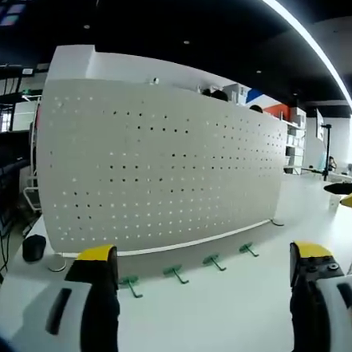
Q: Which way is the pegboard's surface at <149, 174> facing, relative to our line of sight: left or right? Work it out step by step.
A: Normal (right, down, forward): [0.37, 0.20, -0.91]
Result: right
